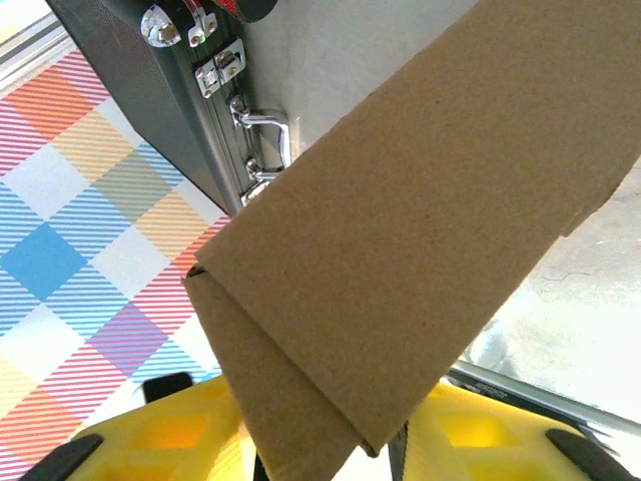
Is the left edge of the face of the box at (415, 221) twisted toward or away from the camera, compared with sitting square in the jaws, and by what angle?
toward the camera by 3°

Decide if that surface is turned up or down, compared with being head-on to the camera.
up

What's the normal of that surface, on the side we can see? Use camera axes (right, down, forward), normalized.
[0.05, -0.28, -0.96]

